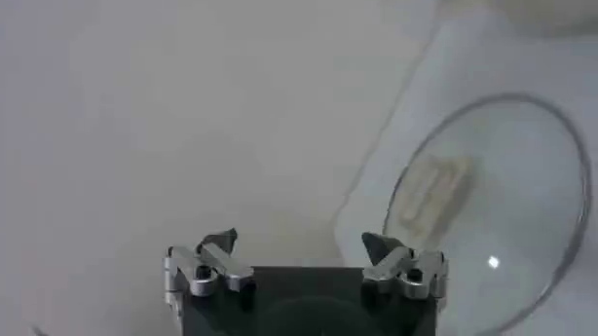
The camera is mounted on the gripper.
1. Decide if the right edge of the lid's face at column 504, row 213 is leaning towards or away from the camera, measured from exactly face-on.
Towards
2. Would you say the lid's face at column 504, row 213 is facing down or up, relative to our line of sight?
Up
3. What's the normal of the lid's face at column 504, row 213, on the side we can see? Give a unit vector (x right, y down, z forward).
(-0.93, -0.30, -0.21)
